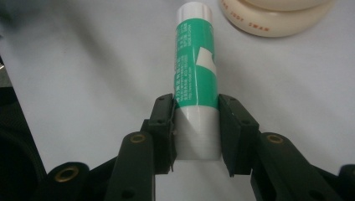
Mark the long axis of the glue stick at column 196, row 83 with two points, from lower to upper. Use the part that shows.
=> column 199, row 159 and column 192, row 2
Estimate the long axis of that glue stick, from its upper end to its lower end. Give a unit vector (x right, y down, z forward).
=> (0.01, 0.94, -0.33)
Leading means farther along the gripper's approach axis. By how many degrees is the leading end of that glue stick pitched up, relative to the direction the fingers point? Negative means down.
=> 53
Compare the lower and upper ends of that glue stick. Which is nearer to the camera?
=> lower
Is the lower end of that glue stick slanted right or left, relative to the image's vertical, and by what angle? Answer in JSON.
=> {"direction": "right", "degrees": 3}
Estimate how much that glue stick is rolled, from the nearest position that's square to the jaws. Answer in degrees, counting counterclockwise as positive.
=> 1
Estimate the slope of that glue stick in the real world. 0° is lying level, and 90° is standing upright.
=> 2°
